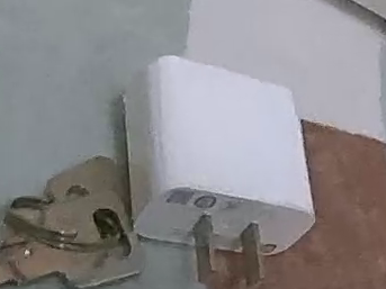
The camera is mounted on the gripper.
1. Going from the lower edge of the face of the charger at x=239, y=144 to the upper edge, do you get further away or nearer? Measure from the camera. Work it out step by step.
Normal (right, down, forward): (0.43, -0.57, -0.70)
Result: further away
